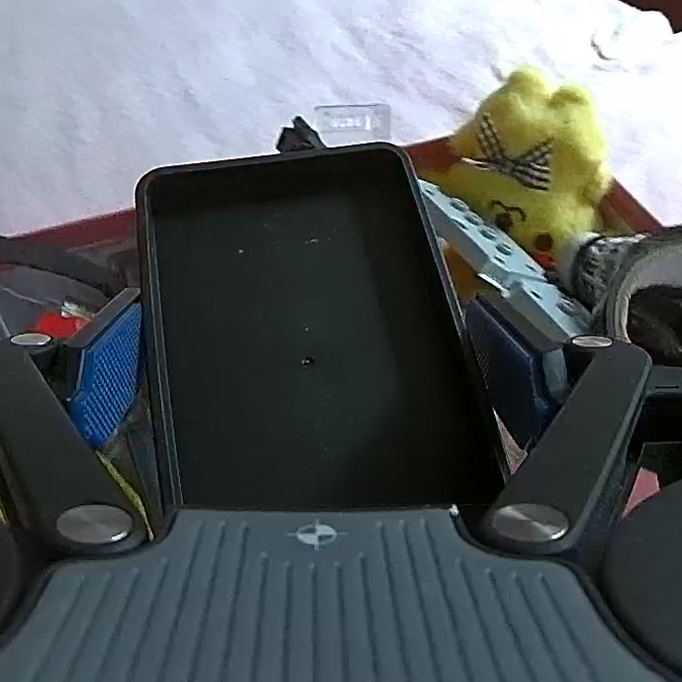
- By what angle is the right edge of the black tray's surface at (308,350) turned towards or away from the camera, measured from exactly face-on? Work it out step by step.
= Normal (right, down, forward): x=0.05, y=-0.42, z=-0.91
Result: away from the camera by 1°
